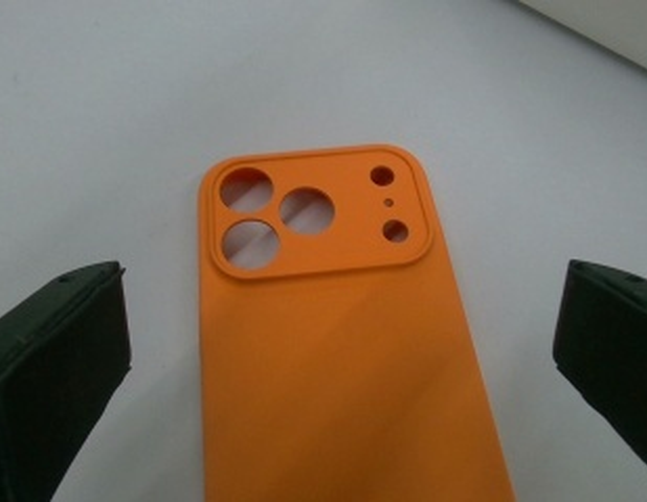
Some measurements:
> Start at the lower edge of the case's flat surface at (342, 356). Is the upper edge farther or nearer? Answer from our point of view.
Farther.
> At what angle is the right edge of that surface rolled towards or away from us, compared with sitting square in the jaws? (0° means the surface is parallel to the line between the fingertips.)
1° away.
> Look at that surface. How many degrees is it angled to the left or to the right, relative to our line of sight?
7° right.
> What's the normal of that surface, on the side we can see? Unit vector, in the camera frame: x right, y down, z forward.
[0.08, -0.40, -0.91]
